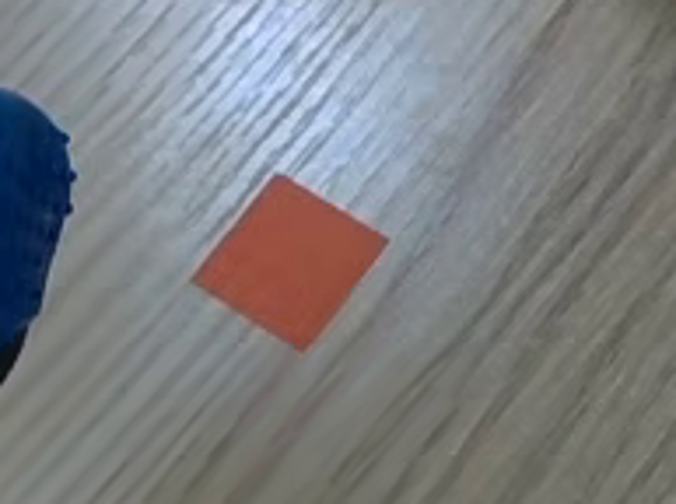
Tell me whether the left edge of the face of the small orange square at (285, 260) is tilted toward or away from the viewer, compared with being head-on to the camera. Away
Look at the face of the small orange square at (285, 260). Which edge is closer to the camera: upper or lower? Lower
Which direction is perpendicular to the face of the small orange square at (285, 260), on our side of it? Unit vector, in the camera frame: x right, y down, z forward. x=-0.12, y=-0.28, z=-0.95
